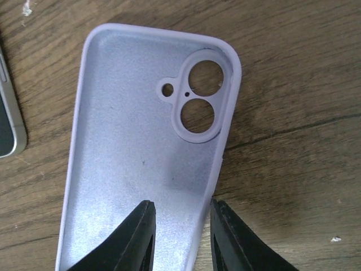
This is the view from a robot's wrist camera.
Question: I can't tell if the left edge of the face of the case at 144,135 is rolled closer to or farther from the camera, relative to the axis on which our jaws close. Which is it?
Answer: Farther.

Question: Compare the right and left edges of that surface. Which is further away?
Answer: Left.

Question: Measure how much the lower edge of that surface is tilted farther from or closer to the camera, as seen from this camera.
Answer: Farther by 7 deg.

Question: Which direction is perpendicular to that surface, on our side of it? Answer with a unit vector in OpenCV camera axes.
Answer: x=-0.24, y=0.11, z=-0.96

